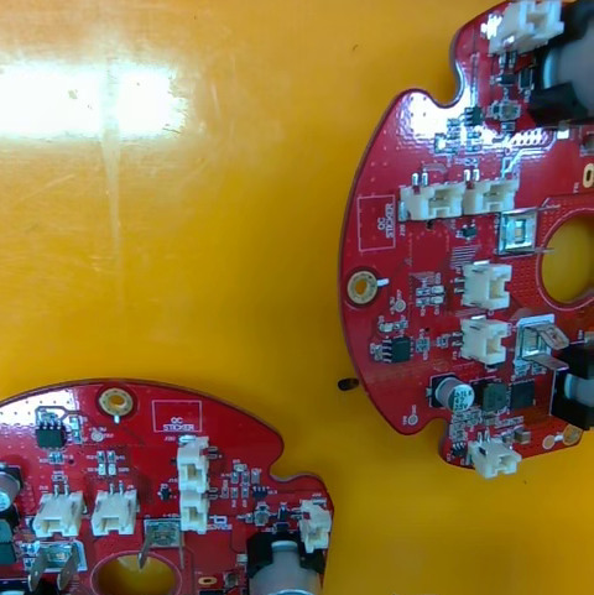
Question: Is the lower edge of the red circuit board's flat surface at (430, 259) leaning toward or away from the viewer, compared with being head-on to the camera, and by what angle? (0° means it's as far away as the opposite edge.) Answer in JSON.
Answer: {"direction": "away", "degrees": 6}

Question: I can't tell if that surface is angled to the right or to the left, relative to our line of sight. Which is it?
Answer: Right.

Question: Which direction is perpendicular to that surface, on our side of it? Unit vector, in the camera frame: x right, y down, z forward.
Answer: (0.29, 0.14, -0.95)

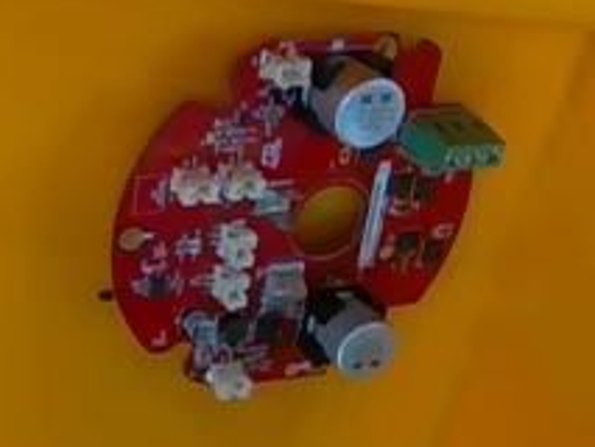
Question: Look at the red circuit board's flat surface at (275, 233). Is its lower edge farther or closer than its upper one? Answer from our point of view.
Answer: Farther.

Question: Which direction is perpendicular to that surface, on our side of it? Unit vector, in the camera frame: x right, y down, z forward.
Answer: (0.49, 0.46, -0.74)

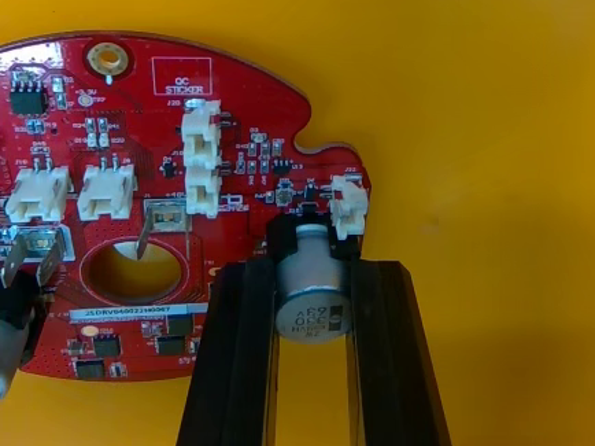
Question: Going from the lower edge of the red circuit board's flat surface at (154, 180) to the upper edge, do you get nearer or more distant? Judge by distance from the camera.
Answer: Nearer.

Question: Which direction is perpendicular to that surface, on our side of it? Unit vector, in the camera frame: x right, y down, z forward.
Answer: (0.11, 0.61, -0.78)

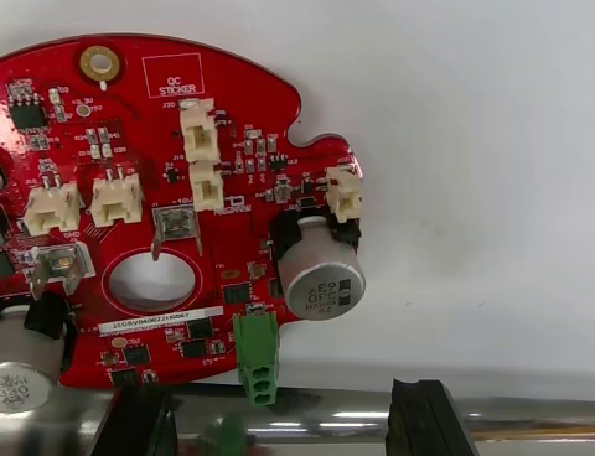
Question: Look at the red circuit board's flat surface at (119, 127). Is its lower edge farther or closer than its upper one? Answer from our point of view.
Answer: Farther.

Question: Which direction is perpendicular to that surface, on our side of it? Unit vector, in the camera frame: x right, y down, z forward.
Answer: (0.20, 0.63, -0.75)

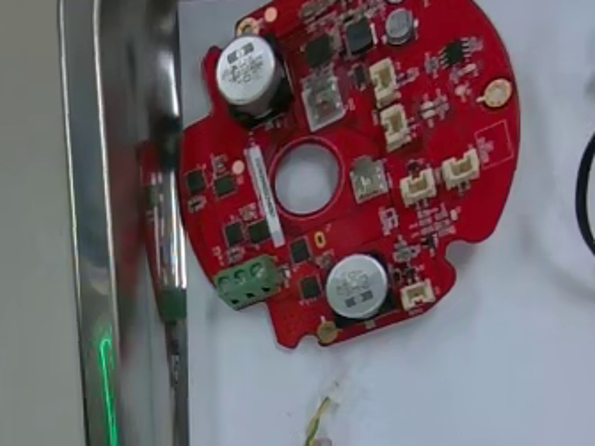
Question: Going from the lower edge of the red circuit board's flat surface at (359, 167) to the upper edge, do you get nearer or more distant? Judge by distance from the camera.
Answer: More distant.

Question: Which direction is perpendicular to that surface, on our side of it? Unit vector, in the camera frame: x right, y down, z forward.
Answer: (-0.19, -0.14, -0.97)

